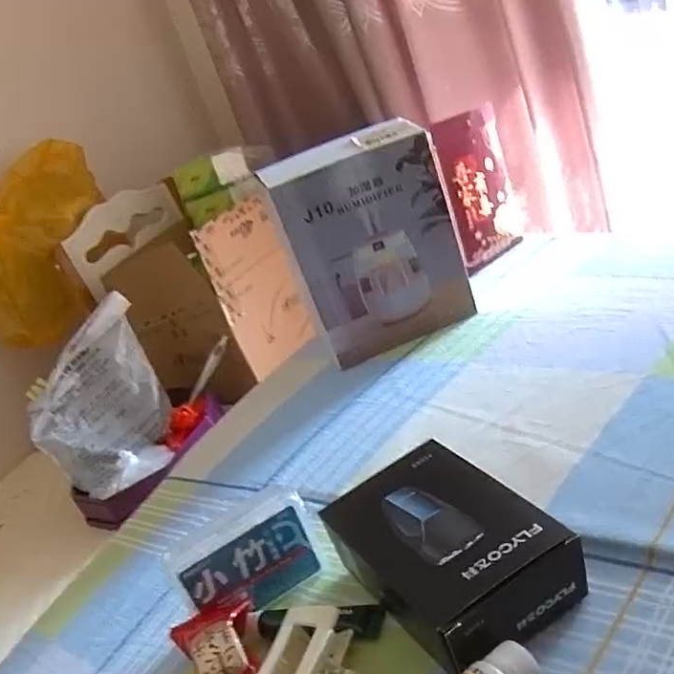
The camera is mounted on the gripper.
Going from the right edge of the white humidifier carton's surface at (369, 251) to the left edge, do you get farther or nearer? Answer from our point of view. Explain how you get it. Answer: Normal (right, down, forward): x=0.21, y=0.31, z=-0.93
Result: Nearer
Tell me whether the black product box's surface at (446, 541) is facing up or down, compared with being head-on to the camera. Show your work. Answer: Normal (right, down, forward): x=-0.36, y=-0.86, z=-0.36
Result: Up
